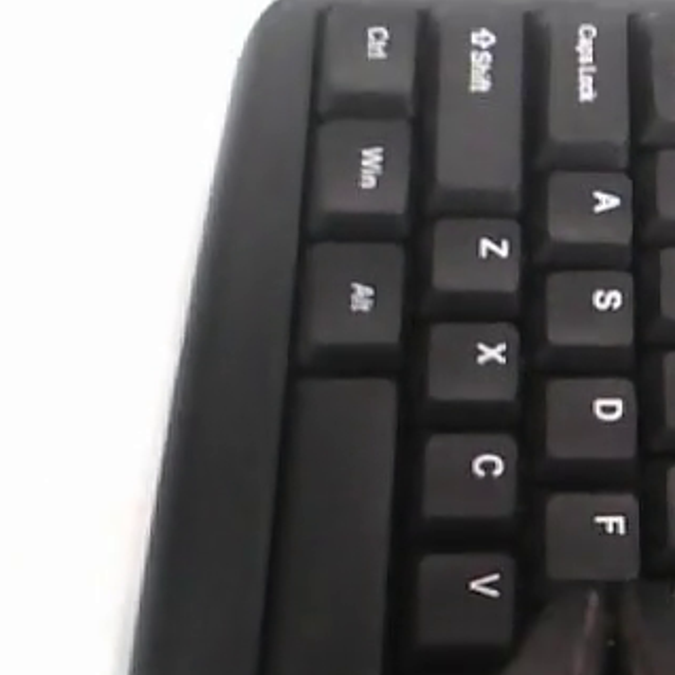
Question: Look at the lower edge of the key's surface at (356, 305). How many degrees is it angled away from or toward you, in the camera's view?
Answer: 27 deg toward

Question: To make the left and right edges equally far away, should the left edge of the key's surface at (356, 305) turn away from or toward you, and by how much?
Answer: turn it 15 deg toward me

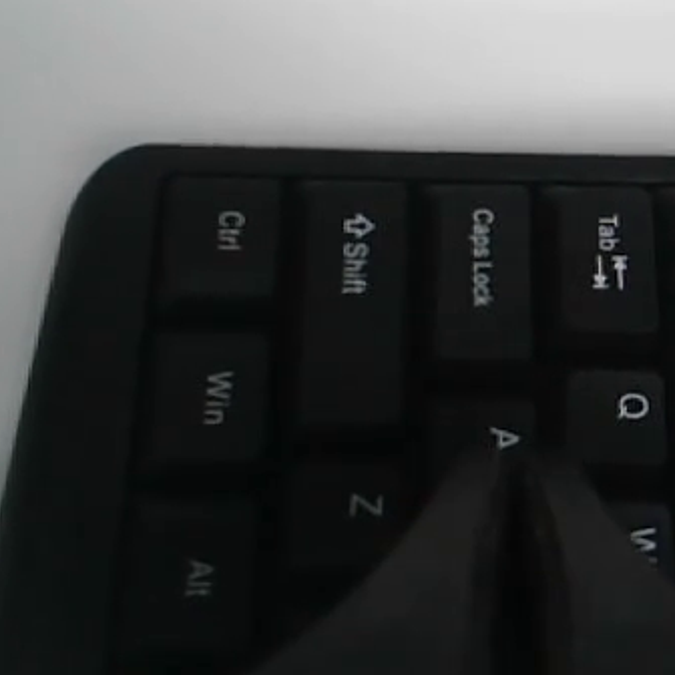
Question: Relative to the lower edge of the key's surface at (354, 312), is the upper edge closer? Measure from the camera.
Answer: no

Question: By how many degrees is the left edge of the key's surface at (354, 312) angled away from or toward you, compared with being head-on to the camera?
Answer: 3 deg away

